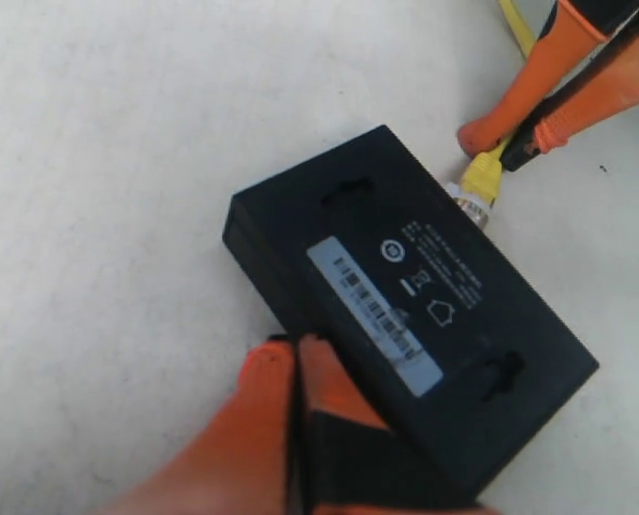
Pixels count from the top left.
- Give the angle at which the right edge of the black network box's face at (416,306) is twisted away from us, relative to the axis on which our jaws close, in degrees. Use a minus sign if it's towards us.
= 13
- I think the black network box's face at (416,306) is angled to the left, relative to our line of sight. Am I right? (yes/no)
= no
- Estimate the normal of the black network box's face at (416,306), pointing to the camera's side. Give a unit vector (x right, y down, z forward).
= [0.28, -0.44, -0.85]
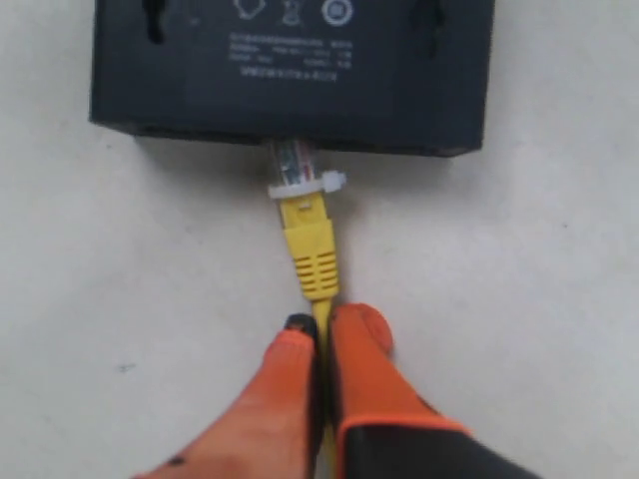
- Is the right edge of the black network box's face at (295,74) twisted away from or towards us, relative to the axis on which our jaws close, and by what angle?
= away by 1 deg
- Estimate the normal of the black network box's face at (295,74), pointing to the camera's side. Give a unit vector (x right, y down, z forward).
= [0.04, 0.13, -0.99]
